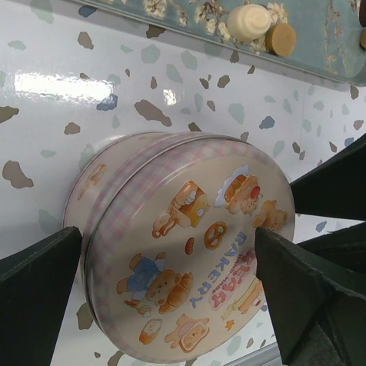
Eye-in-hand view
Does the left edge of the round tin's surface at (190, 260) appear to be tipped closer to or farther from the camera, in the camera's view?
Closer to the camera.

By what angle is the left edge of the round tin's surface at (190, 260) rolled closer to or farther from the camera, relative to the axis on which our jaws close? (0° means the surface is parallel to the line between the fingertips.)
Closer to the camera by 31 deg.

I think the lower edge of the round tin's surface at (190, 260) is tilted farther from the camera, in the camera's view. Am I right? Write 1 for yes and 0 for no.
1

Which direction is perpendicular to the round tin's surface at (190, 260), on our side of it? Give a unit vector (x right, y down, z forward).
x=0.53, y=0.25, z=-0.81

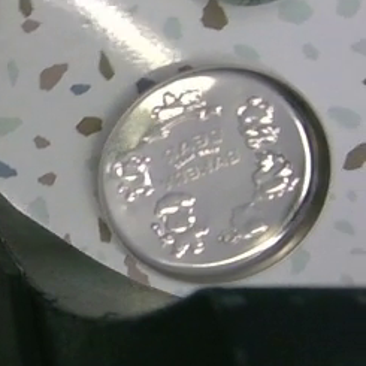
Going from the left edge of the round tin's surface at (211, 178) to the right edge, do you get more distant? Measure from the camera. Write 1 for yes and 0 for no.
1

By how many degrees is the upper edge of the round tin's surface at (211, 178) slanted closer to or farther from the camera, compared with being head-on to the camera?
Closer to the camera by 18 deg.

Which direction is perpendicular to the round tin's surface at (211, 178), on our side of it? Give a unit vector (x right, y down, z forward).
x=0.37, y=0.29, z=-0.89

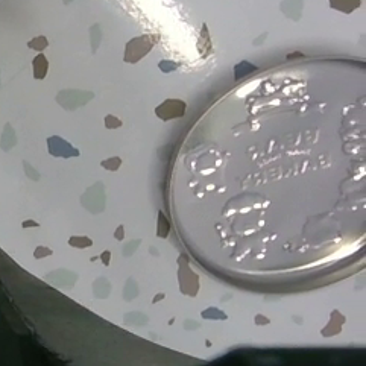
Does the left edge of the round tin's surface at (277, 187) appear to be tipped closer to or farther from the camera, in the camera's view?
Closer to the camera.

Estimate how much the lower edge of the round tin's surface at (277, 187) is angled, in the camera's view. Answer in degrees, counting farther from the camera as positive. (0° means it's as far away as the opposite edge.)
25

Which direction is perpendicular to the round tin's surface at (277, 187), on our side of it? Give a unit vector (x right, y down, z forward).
x=0.35, y=0.37, z=-0.86

